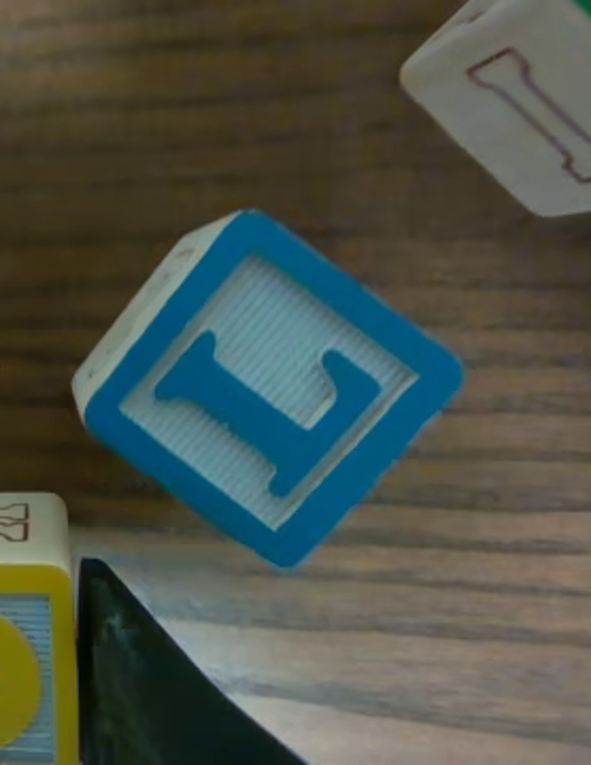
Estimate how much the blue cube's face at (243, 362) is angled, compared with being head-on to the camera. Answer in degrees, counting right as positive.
16
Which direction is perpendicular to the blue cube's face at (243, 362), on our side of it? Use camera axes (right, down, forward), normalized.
[0.33, 0.09, -0.94]
